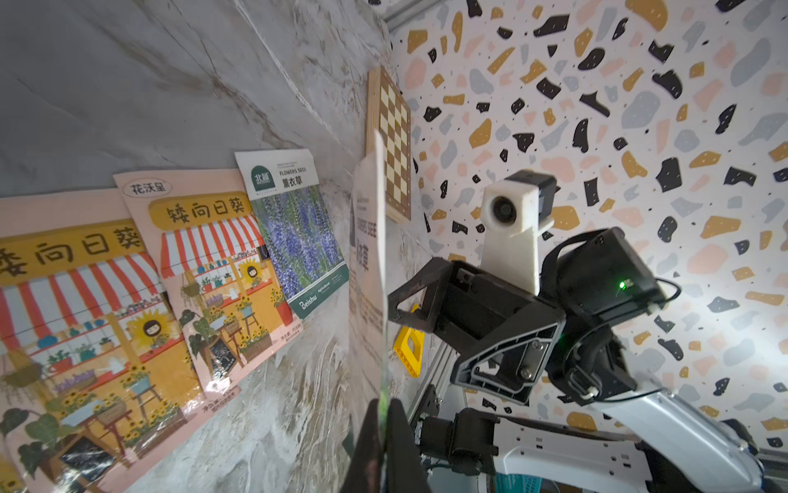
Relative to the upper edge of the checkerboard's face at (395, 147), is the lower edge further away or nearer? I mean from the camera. nearer
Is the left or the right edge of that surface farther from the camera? the right edge
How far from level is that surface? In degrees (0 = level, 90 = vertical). 0 deg
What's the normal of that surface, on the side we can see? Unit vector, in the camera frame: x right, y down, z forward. x=0.88, y=-0.11, z=-0.46
